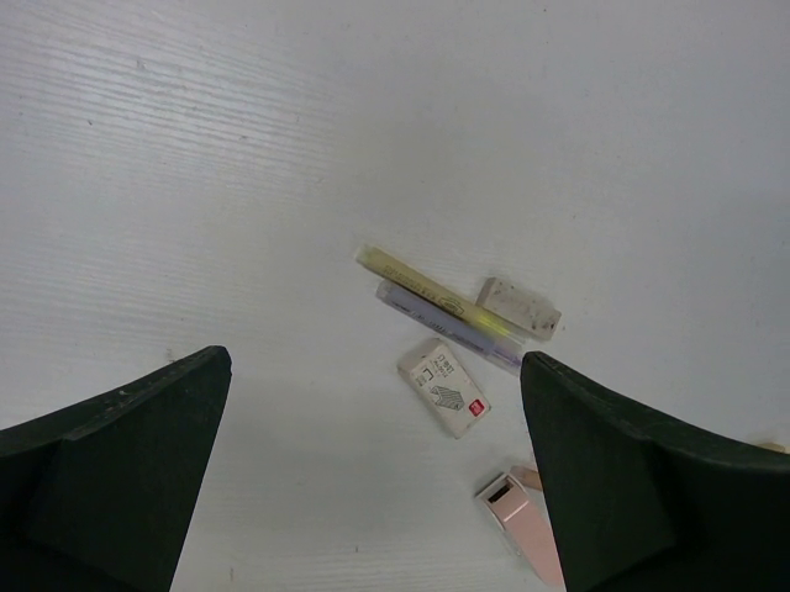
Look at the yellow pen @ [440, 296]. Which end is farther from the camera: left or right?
right
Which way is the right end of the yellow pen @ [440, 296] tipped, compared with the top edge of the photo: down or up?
down
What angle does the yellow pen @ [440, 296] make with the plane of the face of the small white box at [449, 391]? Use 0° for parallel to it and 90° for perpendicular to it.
0 degrees
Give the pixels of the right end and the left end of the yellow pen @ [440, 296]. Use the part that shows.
[524, 343] and [360, 251]
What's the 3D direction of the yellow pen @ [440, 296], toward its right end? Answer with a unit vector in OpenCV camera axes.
[0.84, 0.45, 0.29]
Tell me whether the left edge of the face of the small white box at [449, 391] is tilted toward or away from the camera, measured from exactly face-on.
toward
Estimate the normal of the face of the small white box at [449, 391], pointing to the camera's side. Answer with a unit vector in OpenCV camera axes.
[0.33, 0.02, -0.95]
